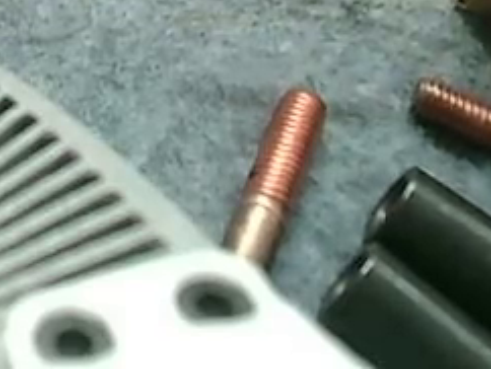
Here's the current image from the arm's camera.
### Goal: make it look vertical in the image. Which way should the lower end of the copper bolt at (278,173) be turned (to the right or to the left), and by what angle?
Turn it right by 21 degrees

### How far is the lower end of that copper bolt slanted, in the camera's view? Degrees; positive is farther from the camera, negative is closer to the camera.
-31

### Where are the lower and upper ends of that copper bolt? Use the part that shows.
(246,257) and (309,91)

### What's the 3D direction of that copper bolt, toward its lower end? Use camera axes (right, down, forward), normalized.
x=-0.35, y=0.80, z=-0.49

